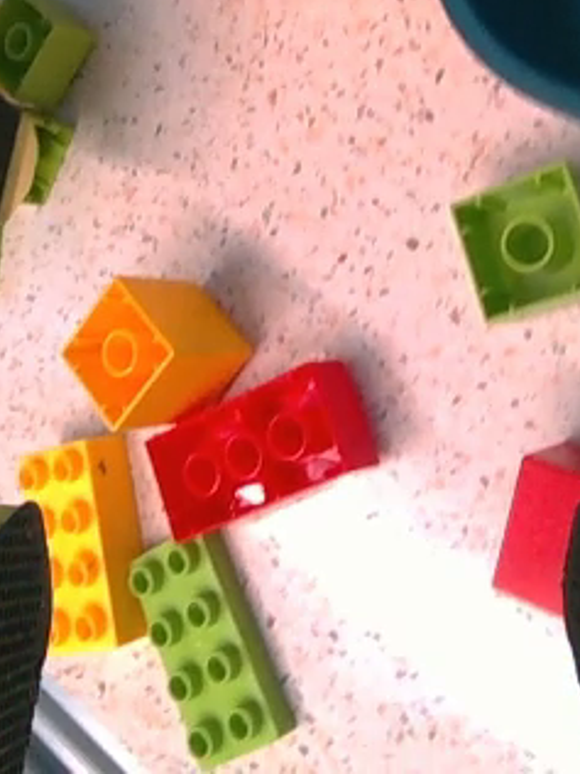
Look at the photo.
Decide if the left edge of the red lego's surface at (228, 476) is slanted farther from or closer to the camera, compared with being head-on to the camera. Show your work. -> Normal (right, down, forward): x=-0.52, y=0.02, z=-0.85
Result: Farther from the camera.
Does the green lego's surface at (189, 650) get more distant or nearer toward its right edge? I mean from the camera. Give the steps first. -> Normal (right, down, forward): x=-0.51, y=0.01, z=-0.86
Result: Nearer.
